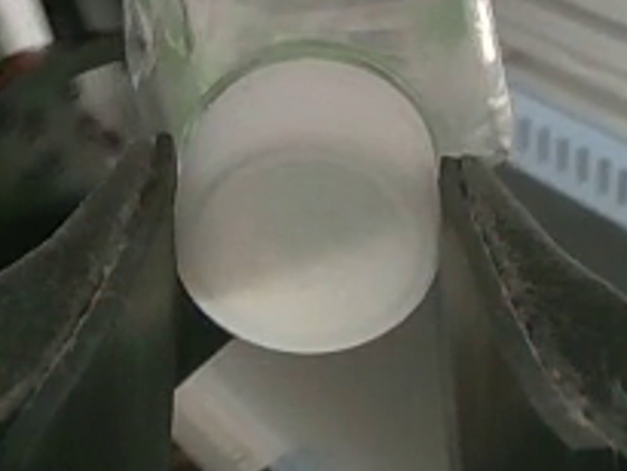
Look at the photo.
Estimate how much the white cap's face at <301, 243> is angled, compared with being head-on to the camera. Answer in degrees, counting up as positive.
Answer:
-30
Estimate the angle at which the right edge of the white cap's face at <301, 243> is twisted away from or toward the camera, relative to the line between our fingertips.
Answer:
Away by 2°
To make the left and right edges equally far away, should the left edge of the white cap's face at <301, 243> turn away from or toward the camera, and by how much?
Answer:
0°
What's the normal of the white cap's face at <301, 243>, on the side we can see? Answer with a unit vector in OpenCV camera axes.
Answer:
[0.01, 0.50, -0.87]
